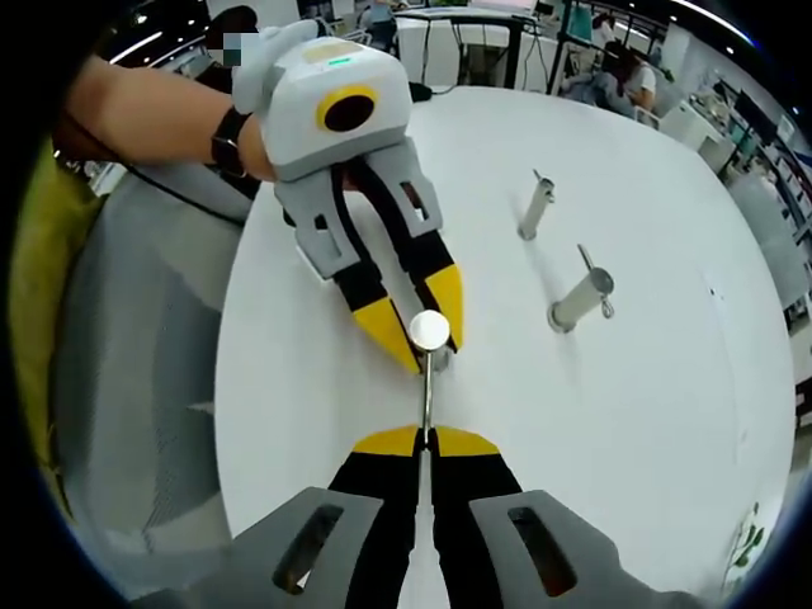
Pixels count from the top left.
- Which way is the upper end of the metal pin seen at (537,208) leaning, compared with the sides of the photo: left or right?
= Right.
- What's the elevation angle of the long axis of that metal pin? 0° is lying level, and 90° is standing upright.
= 89 degrees.
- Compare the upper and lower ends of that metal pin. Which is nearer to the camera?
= Upper.
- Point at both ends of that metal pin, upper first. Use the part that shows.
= (550,177) and (523,239)
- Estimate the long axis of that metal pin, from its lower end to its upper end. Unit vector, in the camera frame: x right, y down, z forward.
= (-0.07, -0.41, -0.91)
